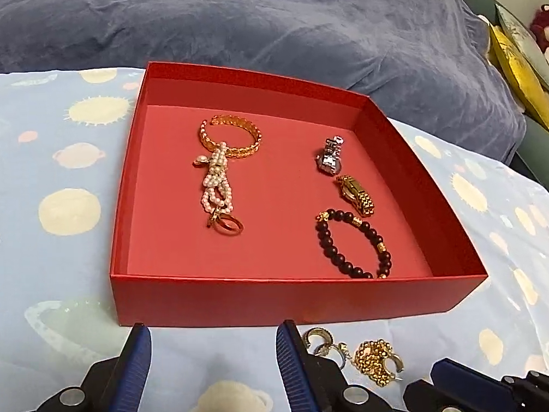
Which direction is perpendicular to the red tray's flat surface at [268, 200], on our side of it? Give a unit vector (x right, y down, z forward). [0.28, -0.69, -0.66]
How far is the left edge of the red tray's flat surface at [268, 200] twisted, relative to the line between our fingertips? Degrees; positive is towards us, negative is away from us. 8
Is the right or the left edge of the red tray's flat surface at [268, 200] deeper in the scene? right
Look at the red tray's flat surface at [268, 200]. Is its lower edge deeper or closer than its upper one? closer
